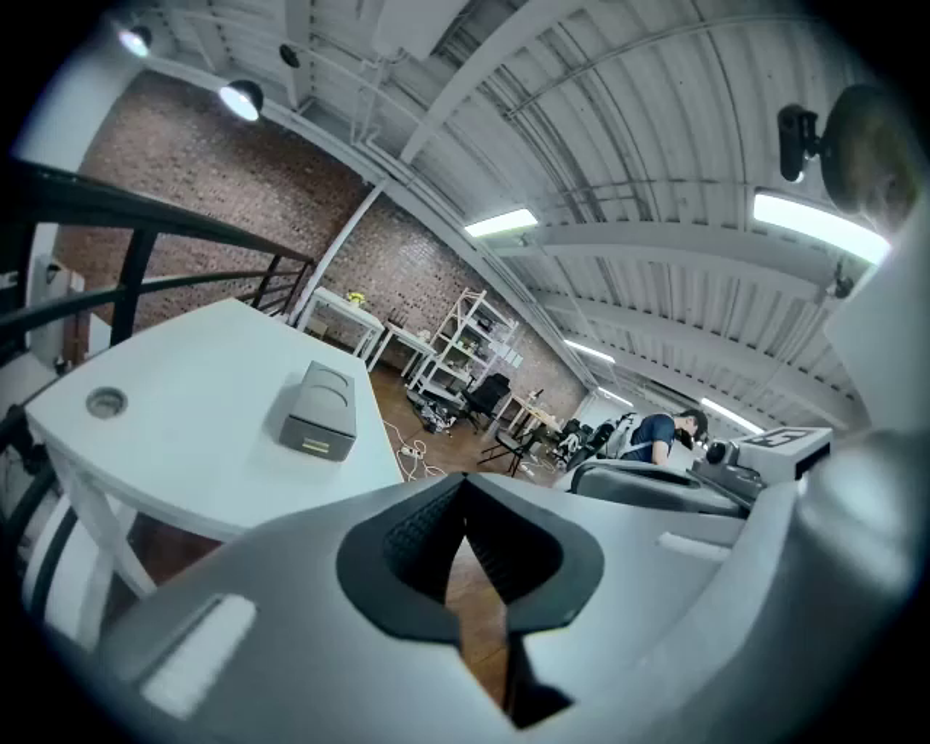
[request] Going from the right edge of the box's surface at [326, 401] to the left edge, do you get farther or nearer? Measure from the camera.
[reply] Nearer.
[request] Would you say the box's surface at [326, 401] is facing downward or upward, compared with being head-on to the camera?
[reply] Up.
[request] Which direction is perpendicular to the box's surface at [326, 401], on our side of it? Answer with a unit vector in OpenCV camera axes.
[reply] [0.55, -0.83, -0.08]
